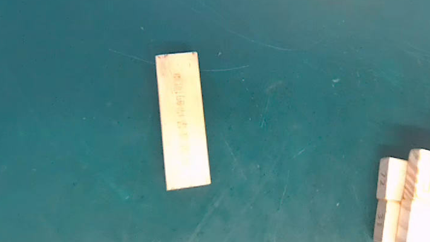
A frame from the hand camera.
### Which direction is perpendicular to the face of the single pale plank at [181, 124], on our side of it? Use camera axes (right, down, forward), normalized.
[0.03, -0.14, -0.99]

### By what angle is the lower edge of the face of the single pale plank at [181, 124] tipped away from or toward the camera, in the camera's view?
Toward the camera by 7°.

